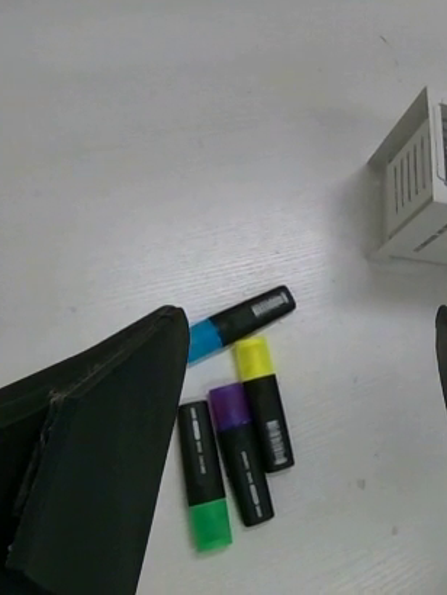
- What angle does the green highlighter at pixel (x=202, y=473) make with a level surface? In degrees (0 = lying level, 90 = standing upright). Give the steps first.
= Ends: upper (x=192, y=402); lower (x=213, y=550)
Axis, lower to upper (right, down, forward): [-0.16, -0.95, 0.28]
Up: [0.15, -0.27, -0.95]
Result: 2 degrees
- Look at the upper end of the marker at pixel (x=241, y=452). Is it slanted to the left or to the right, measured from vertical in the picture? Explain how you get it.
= Ends: upper (x=224, y=386); lower (x=258, y=523)
Result: left
